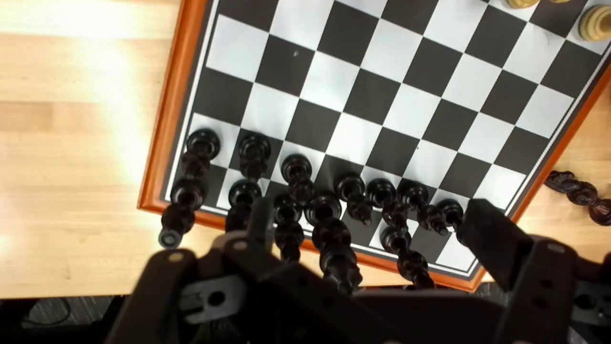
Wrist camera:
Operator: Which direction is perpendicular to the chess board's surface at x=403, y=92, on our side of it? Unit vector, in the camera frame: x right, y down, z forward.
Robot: [0.10, 0.39, -0.92]
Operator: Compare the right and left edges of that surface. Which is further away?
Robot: Right.
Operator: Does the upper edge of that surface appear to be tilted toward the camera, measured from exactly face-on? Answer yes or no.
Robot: Yes.
